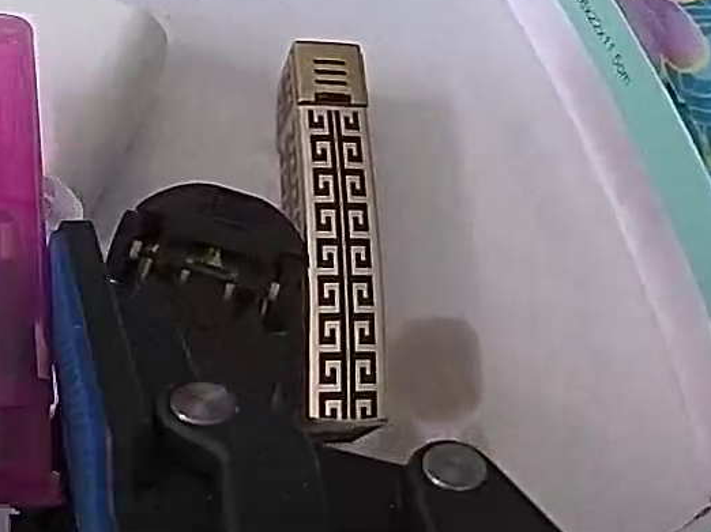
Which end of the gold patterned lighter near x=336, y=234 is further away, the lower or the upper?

Upper

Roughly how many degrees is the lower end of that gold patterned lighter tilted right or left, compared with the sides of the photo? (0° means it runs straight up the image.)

6° right

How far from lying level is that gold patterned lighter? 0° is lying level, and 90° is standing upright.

3°

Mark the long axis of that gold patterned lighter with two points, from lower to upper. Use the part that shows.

x=349, y=429 and x=310, y=39

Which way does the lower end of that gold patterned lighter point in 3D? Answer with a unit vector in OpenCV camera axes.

x=0.12, y=0.93, z=-0.35

